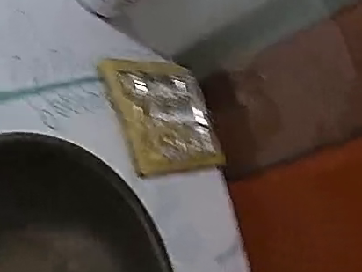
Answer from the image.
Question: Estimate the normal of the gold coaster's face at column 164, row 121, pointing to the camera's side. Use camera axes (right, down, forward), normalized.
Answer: (0.81, -0.31, -0.50)

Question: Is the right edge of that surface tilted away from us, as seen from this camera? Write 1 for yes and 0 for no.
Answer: 1

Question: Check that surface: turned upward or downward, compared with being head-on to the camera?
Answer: Upward

